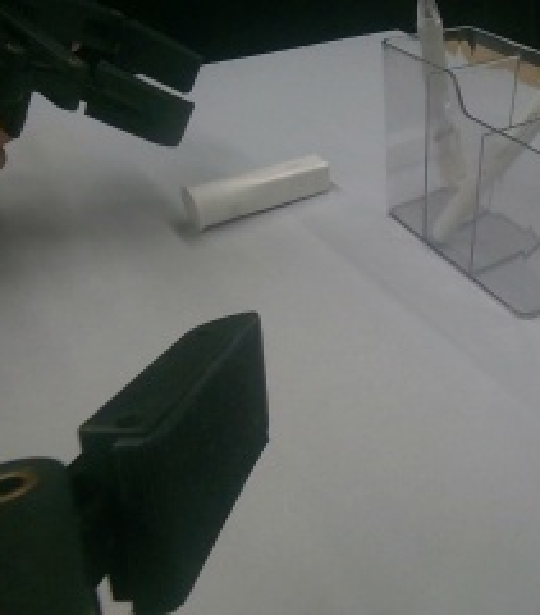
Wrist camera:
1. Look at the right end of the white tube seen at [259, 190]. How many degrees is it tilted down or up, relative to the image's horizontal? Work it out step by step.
Ends: right [329, 171]; left [186, 211]
Result: up by 16°
